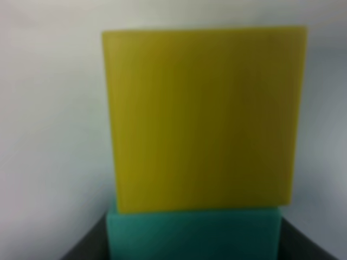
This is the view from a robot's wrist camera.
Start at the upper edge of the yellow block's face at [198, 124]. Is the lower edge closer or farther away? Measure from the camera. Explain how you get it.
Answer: Normal (right, down, forward): [0.04, 0.35, -0.94]
Result: Farther away.
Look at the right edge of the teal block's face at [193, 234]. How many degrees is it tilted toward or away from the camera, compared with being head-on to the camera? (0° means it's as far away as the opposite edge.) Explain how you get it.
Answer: Normal (right, down, forward): [0.00, 0.27, -0.96]
Result: 3 degrees away.
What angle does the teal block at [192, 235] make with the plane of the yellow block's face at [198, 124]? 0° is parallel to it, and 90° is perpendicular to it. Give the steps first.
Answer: Ends: left [105, 234]; right [282, 236]
Axis, right to left (right, down, forward): [-1.00, -0.01, 0.00]
Other normal: [0.04, 0.35, -0.94]
Result: 3 degrees.
